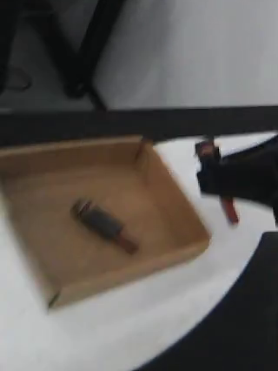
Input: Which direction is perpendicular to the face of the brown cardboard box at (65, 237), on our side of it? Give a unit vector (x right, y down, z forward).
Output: x=0.32, y=-0.63, z=-0.71
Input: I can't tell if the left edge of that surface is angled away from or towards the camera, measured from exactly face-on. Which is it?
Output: Towards the camera
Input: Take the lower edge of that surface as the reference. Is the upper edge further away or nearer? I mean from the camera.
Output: Further away
